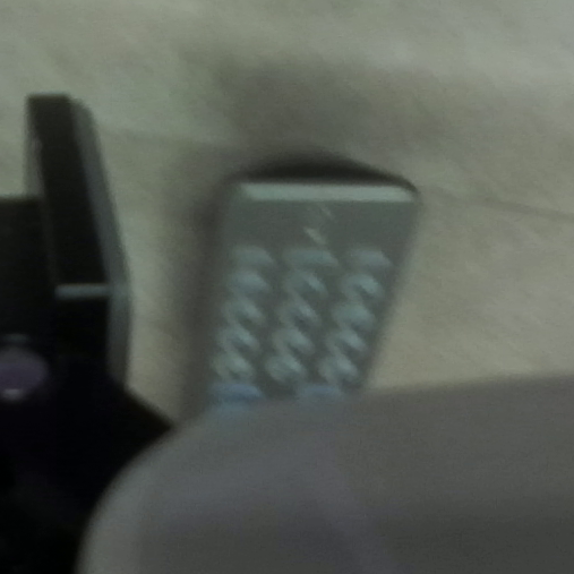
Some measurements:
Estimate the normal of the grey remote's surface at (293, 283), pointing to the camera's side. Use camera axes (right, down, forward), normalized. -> (0.20, 0.78, -0.59)
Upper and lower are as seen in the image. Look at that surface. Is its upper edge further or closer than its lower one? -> closer
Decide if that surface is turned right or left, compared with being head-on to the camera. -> right
